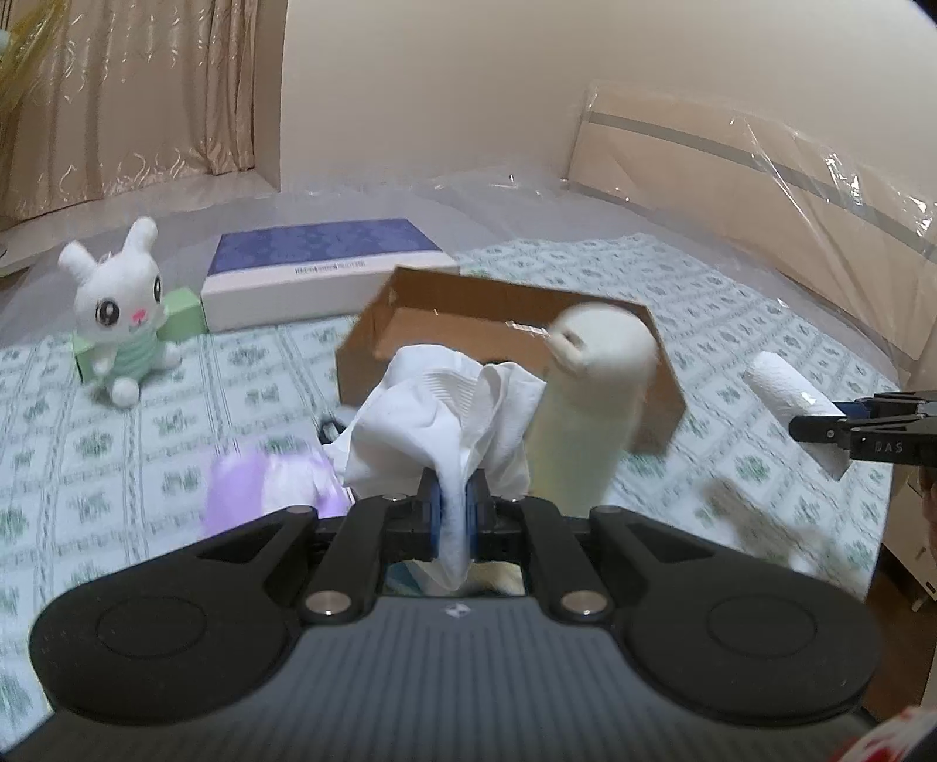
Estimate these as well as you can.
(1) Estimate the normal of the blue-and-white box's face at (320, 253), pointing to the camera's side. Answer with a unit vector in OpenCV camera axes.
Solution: (0.11, -0.81, -0.58)
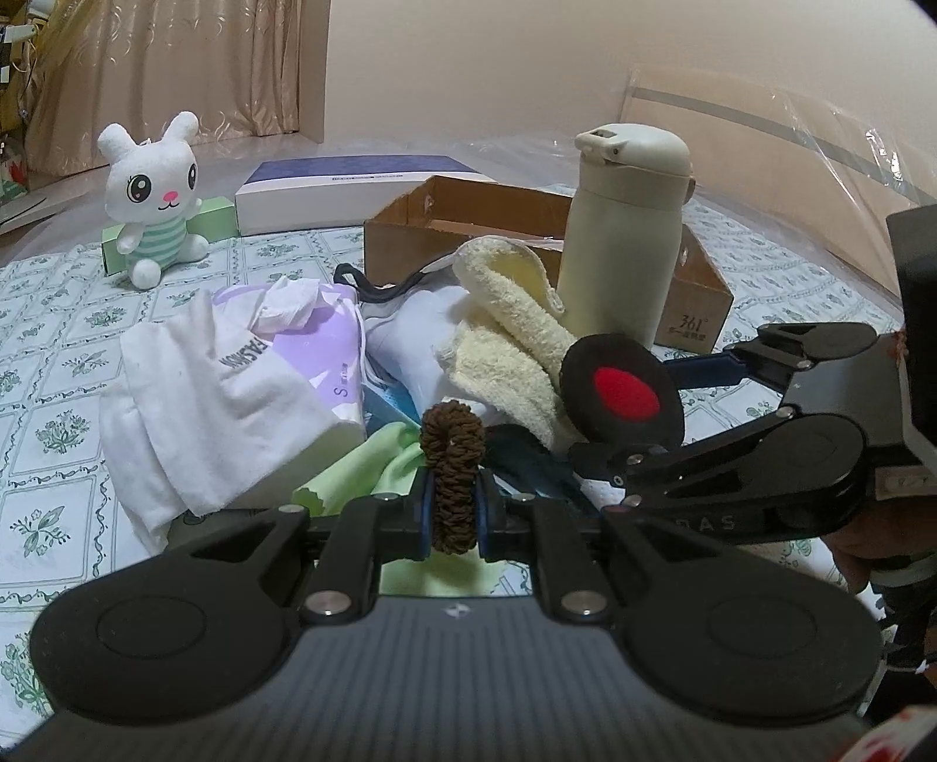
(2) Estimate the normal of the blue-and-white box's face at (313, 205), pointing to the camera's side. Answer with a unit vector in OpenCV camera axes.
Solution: (0.31, 0.51, -0.81)
